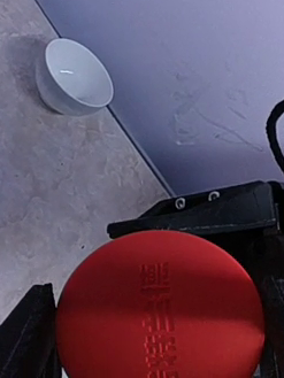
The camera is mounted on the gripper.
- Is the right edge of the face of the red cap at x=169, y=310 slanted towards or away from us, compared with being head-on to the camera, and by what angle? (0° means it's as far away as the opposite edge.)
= 0°
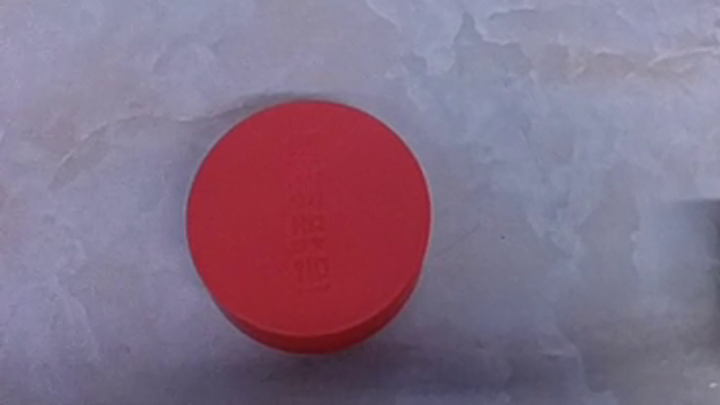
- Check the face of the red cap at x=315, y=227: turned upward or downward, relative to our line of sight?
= Up
